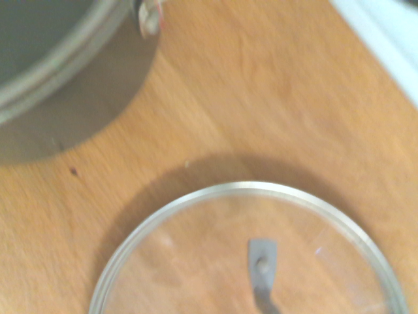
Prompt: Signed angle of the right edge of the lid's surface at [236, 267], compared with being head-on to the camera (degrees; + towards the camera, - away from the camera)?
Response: -7

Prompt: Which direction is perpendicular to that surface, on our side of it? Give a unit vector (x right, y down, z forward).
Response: (0.05, -0.11, -0.99)

